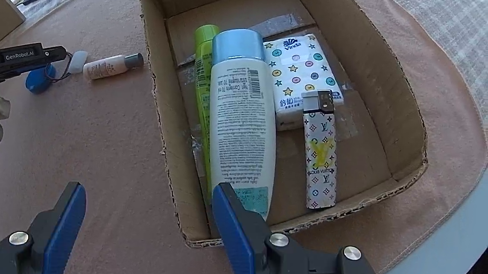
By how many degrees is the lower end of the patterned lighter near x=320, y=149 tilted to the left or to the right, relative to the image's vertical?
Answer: right by 2 degrees
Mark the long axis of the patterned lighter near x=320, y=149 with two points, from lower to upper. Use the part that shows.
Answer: x=319, y=208 and x=315, y=90
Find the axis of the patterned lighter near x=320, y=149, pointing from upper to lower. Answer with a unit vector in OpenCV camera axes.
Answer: x=0.08, y=0.99, z=0.07
